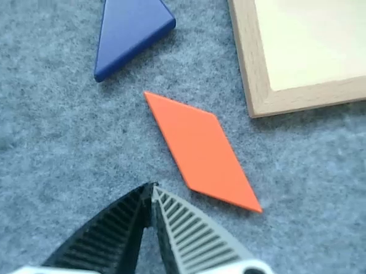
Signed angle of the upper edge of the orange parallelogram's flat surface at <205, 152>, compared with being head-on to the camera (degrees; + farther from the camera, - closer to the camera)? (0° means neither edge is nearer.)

2

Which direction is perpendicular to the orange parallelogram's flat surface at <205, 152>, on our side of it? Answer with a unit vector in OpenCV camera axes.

(0.02, -0.09, -1.00)

